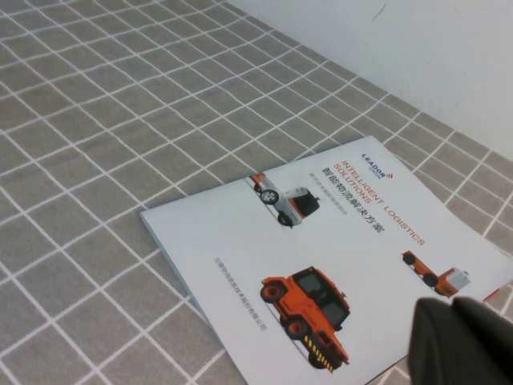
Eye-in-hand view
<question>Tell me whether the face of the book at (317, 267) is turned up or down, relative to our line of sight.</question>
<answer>up</answer>
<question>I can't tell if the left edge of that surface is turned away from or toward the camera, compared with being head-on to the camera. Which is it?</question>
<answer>toward</answer>
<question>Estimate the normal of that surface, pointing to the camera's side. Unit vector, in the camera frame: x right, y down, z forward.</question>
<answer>x=0.23, y=-0.71, z=-0.67</answer>
